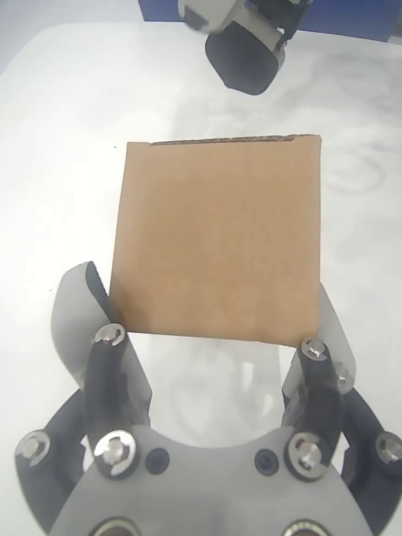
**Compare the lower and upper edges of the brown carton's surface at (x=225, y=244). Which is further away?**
Upper.

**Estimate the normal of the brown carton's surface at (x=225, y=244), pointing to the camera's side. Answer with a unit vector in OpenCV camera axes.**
x=-0.18, y=-0.16, z=-0.97

